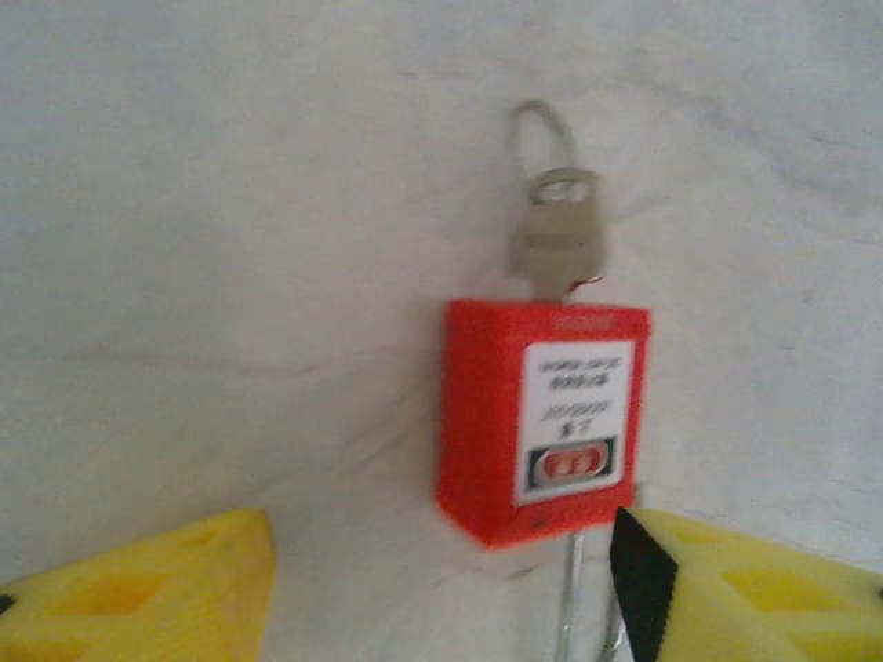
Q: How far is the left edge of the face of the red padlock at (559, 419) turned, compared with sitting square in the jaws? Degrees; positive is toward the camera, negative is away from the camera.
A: 29
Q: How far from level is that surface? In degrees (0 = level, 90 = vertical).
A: 1°
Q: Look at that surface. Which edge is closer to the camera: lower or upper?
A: Upper
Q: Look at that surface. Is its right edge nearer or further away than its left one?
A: Further away
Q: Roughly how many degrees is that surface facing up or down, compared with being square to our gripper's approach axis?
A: 19° up
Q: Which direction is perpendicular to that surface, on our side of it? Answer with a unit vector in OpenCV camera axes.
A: x=0.49, y=0.11, z=-0.87
